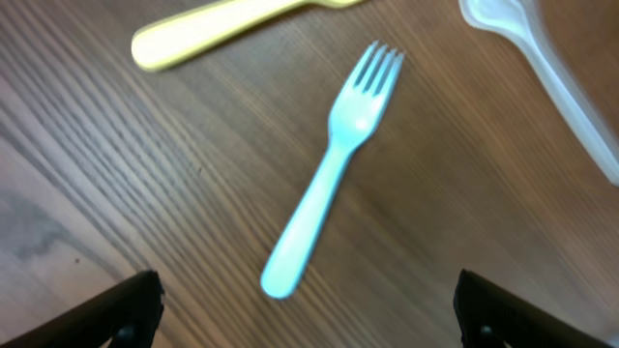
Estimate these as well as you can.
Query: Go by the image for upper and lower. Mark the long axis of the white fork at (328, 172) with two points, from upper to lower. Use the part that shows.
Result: (388, 46) and (270, 295)
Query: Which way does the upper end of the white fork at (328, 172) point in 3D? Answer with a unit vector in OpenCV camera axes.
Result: (0.41, -0.89, -0.17)
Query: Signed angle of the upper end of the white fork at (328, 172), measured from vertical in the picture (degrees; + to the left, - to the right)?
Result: -25
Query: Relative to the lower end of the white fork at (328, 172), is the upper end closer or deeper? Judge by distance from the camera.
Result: closer
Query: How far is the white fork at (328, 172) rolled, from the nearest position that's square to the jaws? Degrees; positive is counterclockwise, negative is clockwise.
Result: -25
